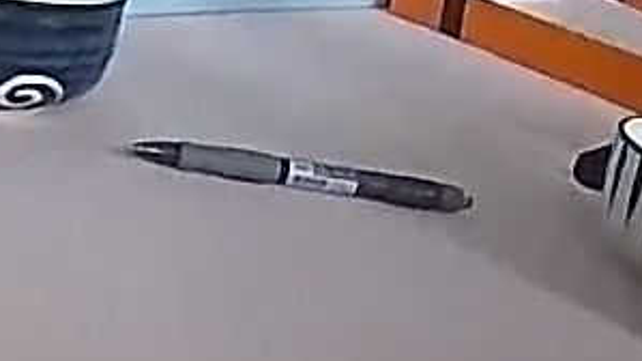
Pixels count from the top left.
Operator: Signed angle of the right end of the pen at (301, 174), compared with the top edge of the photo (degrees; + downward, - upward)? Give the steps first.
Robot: Ends: right (471, 202); left (131, 148)
Result: 9
